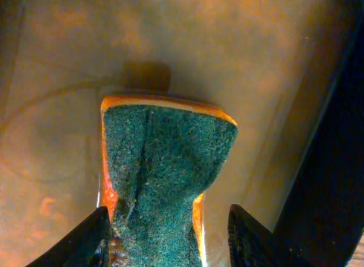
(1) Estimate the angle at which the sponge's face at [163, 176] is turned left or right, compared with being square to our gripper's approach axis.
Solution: 8 degrees right
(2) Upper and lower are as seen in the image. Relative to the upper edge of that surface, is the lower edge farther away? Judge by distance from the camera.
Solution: yep
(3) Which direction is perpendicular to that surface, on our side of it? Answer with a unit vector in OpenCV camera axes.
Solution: [0.18, 0.25, -0.95]
